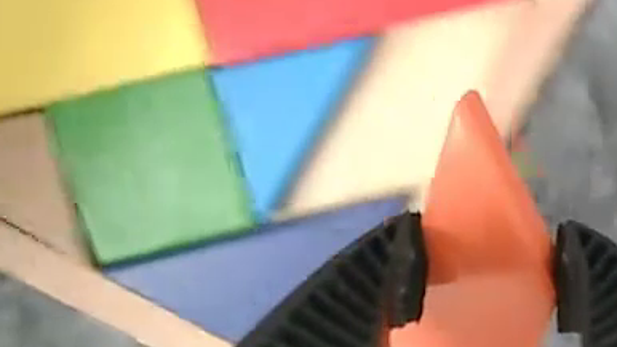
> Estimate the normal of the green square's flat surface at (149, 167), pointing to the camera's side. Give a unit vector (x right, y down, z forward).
(-0.20, 0.18, -0.96)
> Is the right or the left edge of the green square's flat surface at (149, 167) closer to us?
Right.
